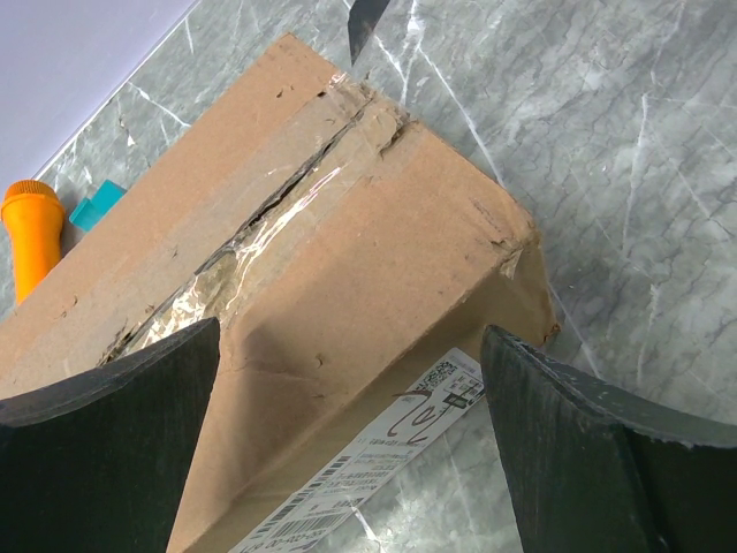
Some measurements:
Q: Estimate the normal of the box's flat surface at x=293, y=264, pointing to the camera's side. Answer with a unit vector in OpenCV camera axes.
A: x=-0.42, y=-0.35, z=-0.84
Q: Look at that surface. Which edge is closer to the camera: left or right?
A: The right edge.
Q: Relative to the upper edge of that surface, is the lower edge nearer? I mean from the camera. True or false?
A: True.
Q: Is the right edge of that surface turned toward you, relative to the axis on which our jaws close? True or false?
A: True.
